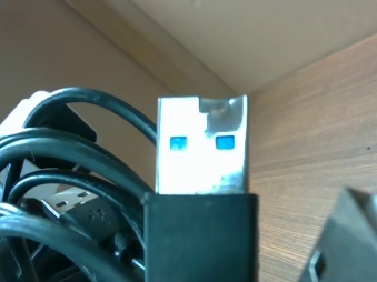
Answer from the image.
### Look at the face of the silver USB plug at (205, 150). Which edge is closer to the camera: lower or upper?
The lower edge

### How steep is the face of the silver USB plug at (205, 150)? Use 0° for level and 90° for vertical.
64°

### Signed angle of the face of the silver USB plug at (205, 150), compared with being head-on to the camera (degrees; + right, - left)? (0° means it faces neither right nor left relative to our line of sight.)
-2

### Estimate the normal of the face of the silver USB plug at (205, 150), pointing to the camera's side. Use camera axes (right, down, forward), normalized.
(-0.07, -0.34, -0.94)

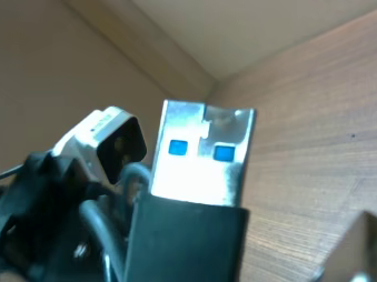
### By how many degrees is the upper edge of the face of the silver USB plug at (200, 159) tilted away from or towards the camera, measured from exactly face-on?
Away from the camera by 18°

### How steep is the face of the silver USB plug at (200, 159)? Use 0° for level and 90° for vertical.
58°

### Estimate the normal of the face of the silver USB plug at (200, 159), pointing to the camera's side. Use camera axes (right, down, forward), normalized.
(-0.07, -0.35, -0.93)

